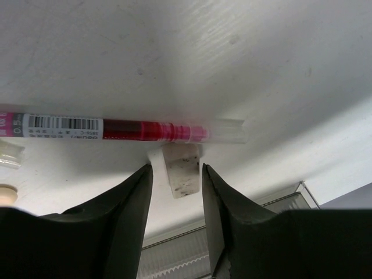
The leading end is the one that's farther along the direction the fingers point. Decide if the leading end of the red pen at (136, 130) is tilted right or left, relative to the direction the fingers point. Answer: right
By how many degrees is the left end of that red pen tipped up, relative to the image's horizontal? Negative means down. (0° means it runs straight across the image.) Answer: 2
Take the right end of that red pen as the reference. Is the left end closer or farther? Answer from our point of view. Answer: closer
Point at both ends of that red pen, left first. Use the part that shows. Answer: (0, 125) and (246, 135)
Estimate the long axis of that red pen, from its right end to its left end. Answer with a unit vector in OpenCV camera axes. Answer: (-0.86, -0.02, -0.51)
